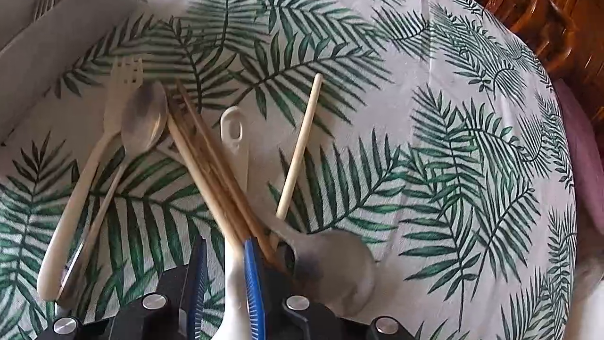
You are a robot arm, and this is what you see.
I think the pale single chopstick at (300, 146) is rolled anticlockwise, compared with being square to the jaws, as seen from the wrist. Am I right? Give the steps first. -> Ends: upper (319, 73); lower (279, 218)
Axis, lower to upper (right, down, forward): (0.24, -0.85, 0.46)
Fingers: (-0.26, -0.24, 0.94)
Result: No
